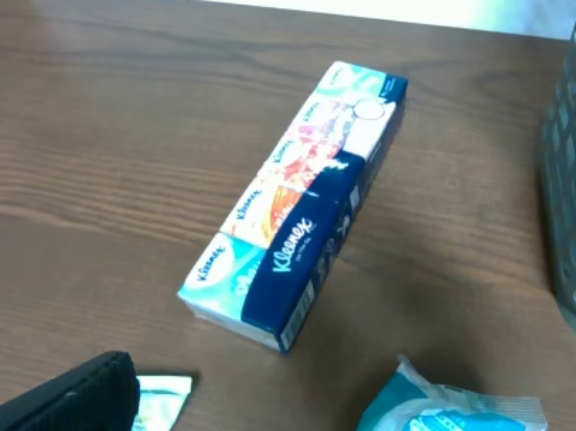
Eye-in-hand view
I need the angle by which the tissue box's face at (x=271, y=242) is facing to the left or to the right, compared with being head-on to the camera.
To the left by 9 degrees

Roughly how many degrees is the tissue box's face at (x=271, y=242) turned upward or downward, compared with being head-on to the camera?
Upward by 30 degrees

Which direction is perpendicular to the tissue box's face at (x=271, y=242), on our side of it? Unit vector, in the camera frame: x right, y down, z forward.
(-0.10, -0.54, -0.84)

